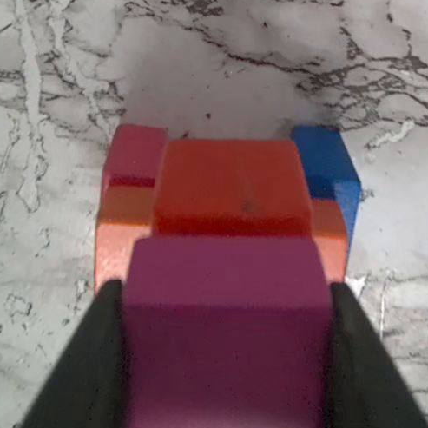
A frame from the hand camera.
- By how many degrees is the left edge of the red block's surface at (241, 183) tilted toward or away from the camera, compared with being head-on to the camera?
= Toward by 3 degrees.
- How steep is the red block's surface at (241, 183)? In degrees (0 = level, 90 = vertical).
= 85 degrees.
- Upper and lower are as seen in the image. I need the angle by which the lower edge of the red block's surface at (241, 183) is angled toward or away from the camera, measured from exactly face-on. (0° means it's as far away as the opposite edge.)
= Toward by 57 degrees.
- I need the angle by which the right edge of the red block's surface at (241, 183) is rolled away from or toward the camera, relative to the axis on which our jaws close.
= Away by 1 degree.
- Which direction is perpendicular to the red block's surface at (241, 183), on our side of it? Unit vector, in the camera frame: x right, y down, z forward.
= (0.01, -0.81, -0.58)
